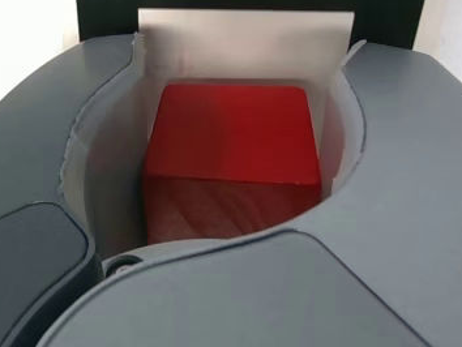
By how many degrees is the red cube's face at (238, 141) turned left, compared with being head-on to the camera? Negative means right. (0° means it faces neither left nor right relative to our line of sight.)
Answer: -4
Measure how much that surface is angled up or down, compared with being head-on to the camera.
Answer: 46 degrees up
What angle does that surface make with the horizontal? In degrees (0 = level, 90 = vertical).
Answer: 80 degrees
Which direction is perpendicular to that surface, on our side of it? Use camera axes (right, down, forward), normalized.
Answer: (0.05, -0.67, -0.74)
